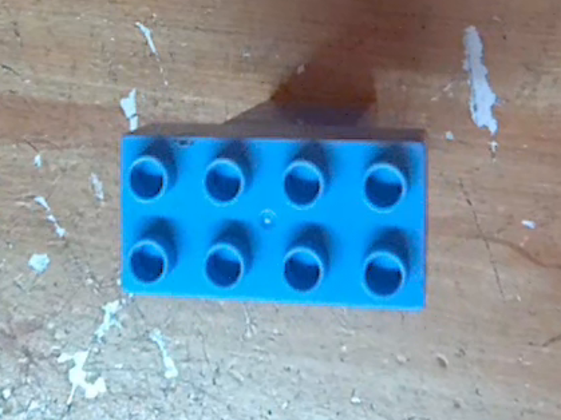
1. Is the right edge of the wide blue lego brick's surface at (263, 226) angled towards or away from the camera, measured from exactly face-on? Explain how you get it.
Normal (right, down, forward): x=-0.19, y=0.21, z=-0.96
Result: towards
